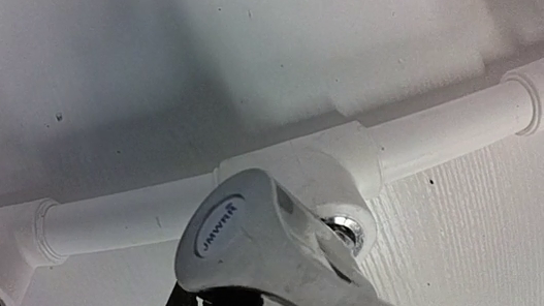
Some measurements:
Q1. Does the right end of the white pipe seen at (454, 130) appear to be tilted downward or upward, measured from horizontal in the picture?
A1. Up.

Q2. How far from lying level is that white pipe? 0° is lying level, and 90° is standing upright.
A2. 1°.

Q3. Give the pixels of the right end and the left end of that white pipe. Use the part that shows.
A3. (530, 96) and (377, 159)

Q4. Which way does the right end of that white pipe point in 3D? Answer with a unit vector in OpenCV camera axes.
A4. [0.96, -0.28, -0.01]

